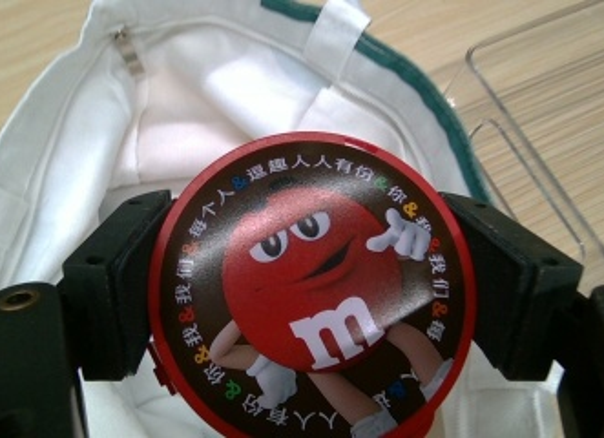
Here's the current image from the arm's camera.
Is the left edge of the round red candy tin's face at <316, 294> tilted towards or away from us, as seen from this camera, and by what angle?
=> 6 degrees towards.
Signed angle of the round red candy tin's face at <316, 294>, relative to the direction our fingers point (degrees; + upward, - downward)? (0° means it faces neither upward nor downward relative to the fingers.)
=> 28
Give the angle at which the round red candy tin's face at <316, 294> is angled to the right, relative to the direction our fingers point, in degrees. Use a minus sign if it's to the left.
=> 0
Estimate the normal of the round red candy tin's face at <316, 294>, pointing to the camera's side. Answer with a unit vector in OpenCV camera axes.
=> (0.06, -0.17, -0.98)
